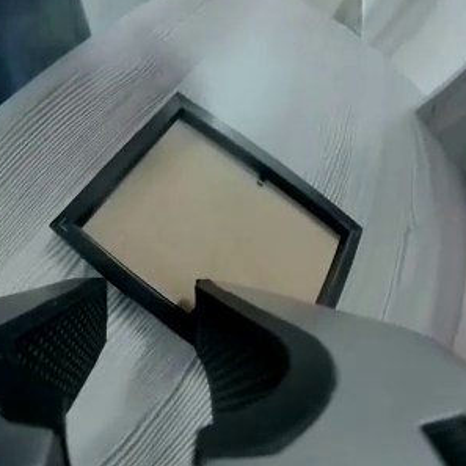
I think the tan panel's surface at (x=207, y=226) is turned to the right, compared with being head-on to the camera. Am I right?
yes
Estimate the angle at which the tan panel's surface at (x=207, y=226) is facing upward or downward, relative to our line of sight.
10° up
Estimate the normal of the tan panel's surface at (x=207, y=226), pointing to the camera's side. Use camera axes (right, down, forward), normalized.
x=0.35, y=-0.15, z=-0.92
